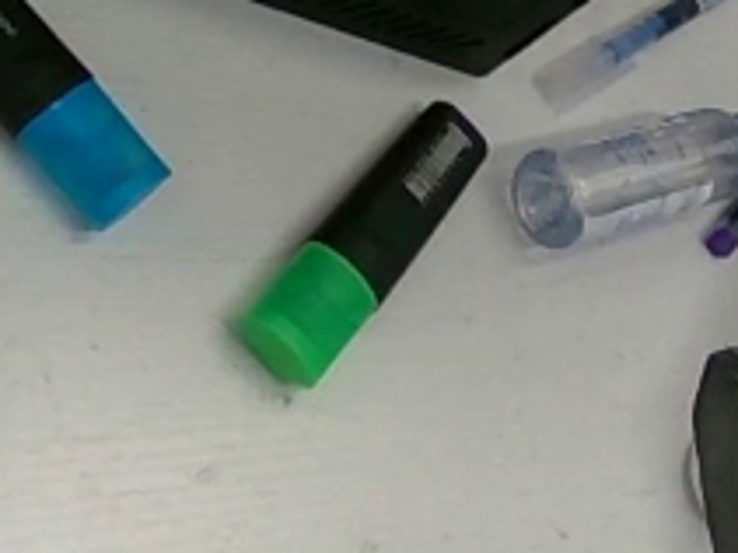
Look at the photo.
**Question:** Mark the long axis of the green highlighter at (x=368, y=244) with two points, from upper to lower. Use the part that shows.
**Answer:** (x=467, y=119) and (x=268, y=370)

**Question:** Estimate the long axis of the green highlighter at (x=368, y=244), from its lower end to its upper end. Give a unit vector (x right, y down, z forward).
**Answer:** x=0.49, y=-0.64, z=0.59

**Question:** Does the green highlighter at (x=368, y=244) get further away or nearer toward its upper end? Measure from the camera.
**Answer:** further away

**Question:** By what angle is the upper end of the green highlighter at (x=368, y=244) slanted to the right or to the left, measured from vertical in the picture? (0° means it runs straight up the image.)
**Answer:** right by 38°

